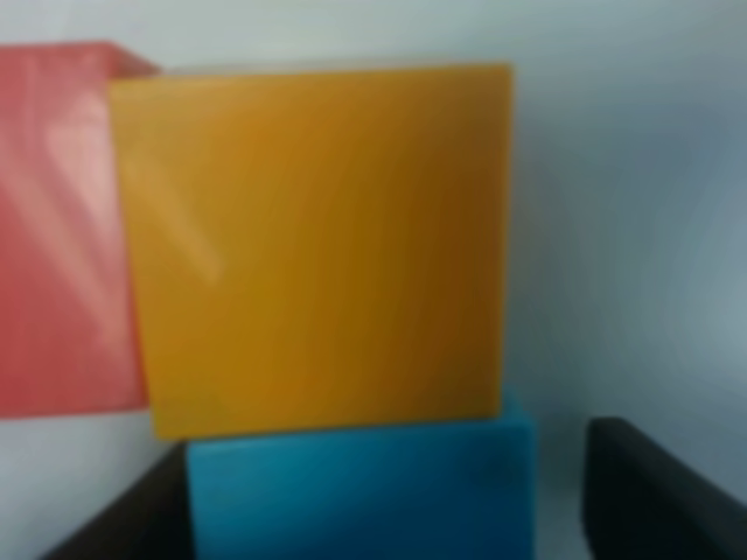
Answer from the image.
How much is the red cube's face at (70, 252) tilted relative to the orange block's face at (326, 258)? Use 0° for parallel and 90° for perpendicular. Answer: 3°
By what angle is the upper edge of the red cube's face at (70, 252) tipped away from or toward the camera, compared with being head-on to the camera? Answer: 6° toward
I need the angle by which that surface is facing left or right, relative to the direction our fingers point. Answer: 5° right
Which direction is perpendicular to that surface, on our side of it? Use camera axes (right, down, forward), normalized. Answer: (0.10, 0.13, -0.99)
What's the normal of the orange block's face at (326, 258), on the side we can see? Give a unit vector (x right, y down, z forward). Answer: (0.07, 0.17, -0.98)
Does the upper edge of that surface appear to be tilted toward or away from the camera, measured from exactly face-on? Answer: toward
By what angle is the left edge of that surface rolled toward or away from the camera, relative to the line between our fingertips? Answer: 3° toward
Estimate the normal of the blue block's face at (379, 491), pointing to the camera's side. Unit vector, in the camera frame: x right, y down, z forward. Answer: (0.05, 0.16, -0.99)
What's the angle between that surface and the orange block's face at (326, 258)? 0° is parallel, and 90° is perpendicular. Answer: 1°
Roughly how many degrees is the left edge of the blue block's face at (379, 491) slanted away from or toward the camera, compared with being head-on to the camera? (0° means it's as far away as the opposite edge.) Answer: 4° toward
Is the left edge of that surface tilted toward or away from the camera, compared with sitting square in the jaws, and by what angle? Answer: 3° toward
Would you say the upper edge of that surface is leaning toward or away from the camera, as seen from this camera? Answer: toward
